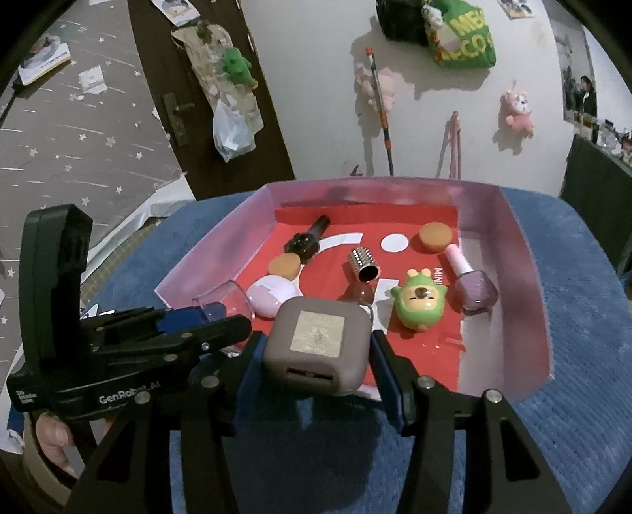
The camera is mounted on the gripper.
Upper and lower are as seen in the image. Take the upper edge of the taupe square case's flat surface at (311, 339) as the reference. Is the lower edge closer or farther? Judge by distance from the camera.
closer
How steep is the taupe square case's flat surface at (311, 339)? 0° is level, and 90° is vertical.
9 degrees
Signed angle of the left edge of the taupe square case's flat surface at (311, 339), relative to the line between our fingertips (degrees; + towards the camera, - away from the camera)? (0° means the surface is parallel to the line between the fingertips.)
-6
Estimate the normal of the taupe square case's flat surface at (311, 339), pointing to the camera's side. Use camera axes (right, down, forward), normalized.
[-0.09, -0.76, -0.64]
